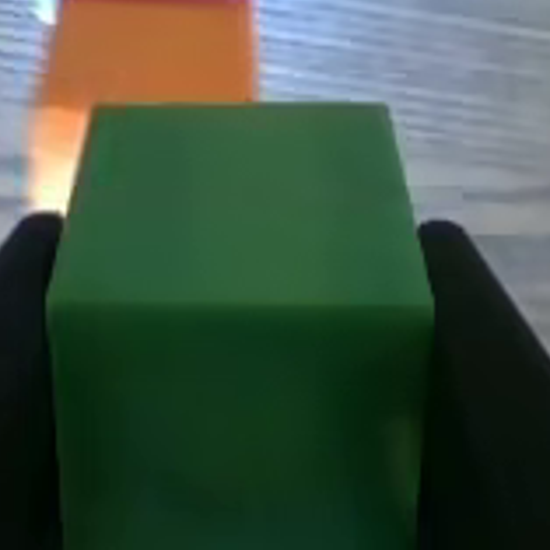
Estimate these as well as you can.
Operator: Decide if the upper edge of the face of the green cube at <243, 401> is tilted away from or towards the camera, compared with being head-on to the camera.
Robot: towards
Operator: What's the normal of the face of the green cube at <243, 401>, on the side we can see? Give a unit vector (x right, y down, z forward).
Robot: [0.02, 0.46, -0.89]
